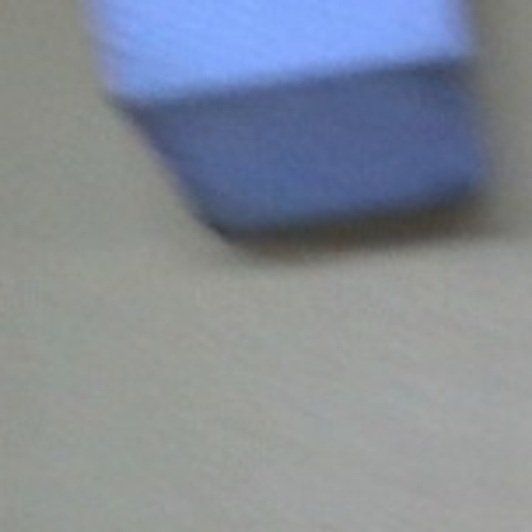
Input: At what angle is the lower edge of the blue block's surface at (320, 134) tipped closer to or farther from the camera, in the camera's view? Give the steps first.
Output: Normal (right, down, forward): (0.13, 0.93, -0.36)
Result: 65 degrees farther from the camera
